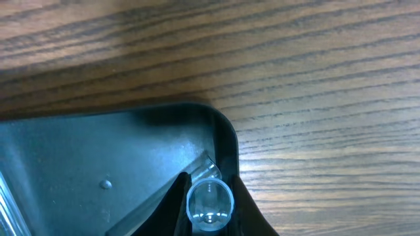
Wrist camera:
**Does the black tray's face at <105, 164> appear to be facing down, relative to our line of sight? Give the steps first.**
Normal (right, down, forward): [0.04, 0.30, -0.95]
Result: yes

